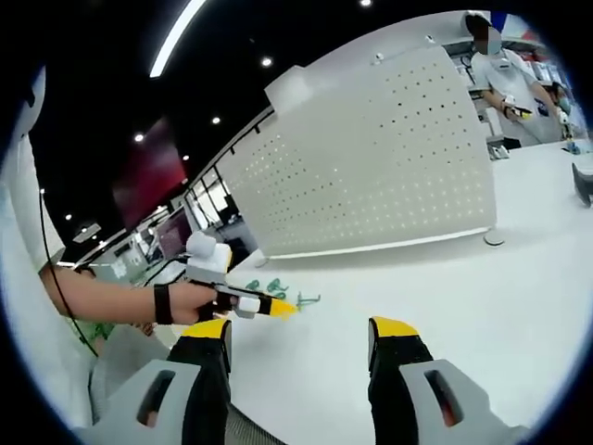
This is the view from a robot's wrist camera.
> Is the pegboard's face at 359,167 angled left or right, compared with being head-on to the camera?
left
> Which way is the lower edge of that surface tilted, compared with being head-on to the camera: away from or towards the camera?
away
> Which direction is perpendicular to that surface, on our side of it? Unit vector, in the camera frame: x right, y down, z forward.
x=-0.54, y=0.44, z=-0.71
